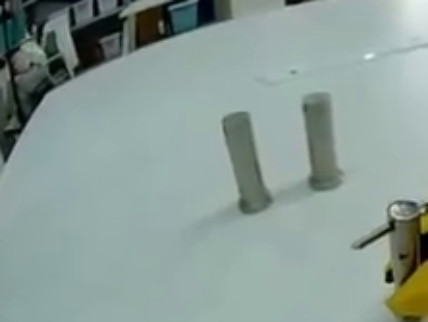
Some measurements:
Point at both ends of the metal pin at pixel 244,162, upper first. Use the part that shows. 234,112 and 257,212
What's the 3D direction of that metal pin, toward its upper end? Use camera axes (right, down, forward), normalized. x=-0.27, y=-0.87, z=-0.41
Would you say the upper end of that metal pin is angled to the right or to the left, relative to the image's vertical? left
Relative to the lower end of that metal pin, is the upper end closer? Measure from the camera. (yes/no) yes
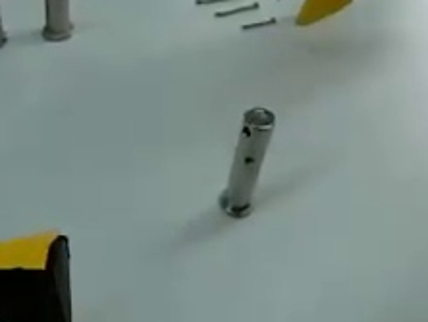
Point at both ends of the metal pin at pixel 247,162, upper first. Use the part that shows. 262,108 and 232,216
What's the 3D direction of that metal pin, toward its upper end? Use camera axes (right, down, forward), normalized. x=0.14, y=-0.66, z=-0.74
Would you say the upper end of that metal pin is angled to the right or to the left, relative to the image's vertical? right
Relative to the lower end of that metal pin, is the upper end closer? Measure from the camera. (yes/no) yes
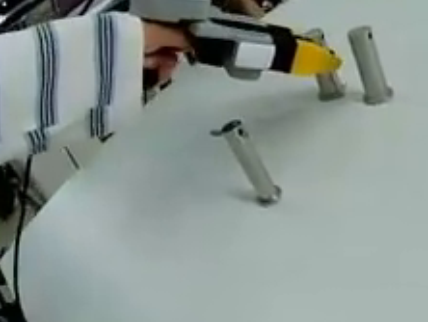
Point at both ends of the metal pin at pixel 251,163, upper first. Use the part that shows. 228,122 and 274,203
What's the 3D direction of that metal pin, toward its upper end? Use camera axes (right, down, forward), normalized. x=-0.47, y=-0.76, z=-0.45
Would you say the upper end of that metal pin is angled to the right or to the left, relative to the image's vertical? left
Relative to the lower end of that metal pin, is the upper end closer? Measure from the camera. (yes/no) yes
